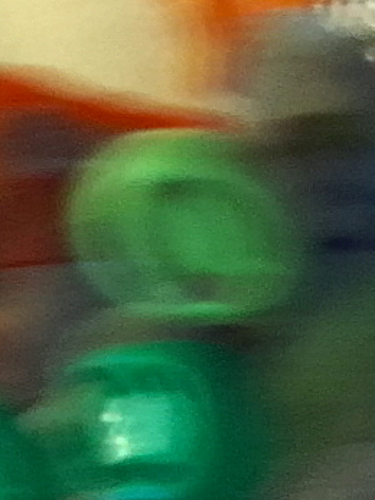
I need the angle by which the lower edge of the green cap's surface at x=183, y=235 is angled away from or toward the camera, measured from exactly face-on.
7 degrees away
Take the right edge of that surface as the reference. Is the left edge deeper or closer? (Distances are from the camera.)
deeper
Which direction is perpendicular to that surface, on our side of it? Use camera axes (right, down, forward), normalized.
[-0.30, 0.13, -0.94]
